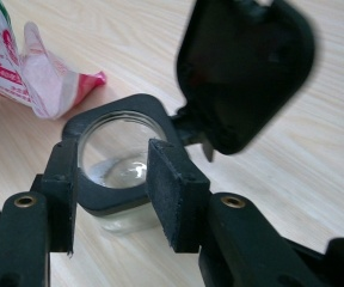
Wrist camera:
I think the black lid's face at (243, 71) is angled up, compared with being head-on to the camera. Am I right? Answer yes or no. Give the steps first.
Normal (right, down, forward): (-0.91, 0.19, -0.38)
Result: No
